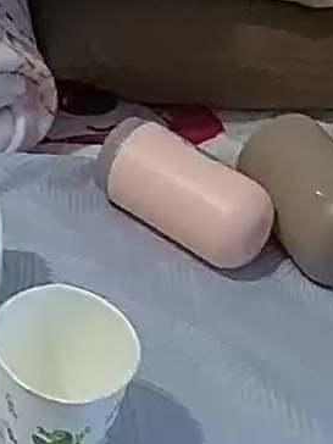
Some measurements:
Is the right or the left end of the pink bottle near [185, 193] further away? the left end
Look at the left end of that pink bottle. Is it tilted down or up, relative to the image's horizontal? up
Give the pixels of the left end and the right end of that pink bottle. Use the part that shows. [103, 144] and [265, 244]
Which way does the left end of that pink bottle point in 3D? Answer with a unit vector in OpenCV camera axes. x=-0.81, y=-0.50, z=0.31
